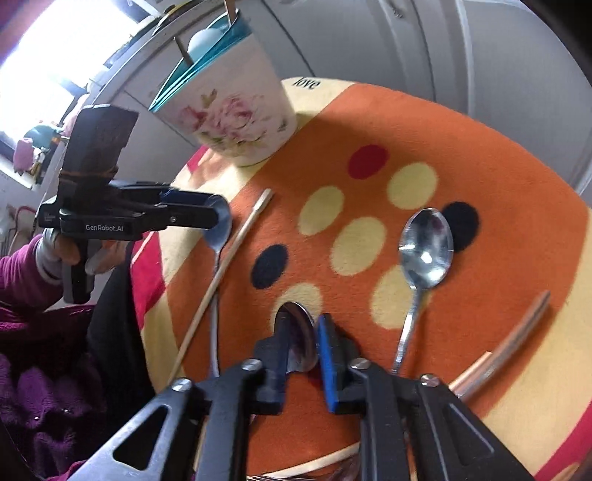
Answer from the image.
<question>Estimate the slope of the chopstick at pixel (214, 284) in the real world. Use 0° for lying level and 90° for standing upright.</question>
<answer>0°.</answer>
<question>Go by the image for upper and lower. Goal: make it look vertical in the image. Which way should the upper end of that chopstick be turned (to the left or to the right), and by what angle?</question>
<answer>Turn it to the left by 27°.</answer>
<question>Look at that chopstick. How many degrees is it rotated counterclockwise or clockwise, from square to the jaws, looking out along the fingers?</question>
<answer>Clockwise by 31°.</answer>
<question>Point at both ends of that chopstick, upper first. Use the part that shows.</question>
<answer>(269, 188) and (168, 384)</answer>
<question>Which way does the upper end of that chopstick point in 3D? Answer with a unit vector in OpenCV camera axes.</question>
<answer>(0.49, -0.86, 0.14)</answer>
